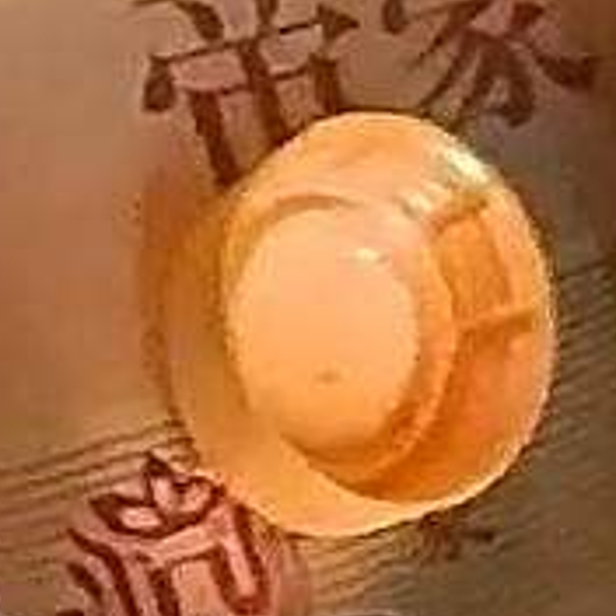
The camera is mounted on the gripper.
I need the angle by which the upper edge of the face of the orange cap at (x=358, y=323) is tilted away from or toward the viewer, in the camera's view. toward the viewer by 3°
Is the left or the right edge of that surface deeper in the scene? the right edge
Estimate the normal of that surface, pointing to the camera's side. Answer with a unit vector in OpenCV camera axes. [0.43, 0.04, -0.90]
